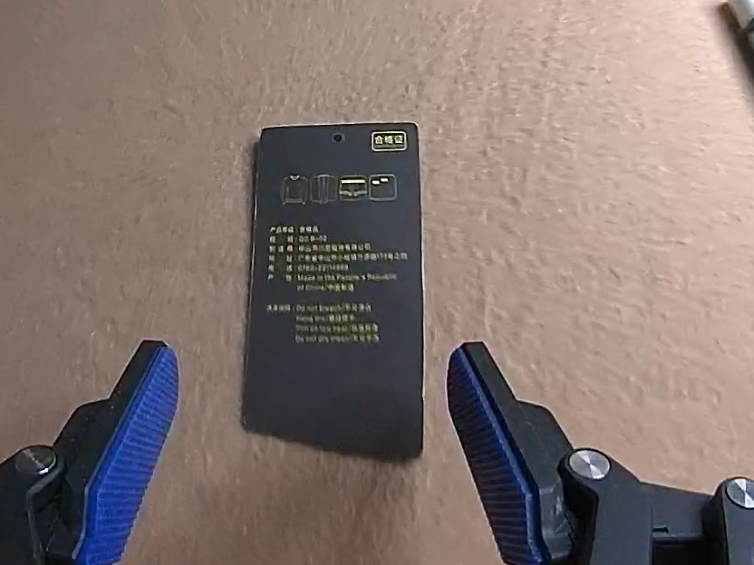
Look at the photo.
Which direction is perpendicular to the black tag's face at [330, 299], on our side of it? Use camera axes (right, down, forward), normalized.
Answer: (-0.09, -0.21, -0.97)
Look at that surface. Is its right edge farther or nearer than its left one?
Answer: nearer
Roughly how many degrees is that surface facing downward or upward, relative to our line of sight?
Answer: up by 11°
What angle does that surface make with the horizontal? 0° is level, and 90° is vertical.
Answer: 1°
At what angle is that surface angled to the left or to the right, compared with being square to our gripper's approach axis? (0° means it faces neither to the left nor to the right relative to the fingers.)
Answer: left by 14°
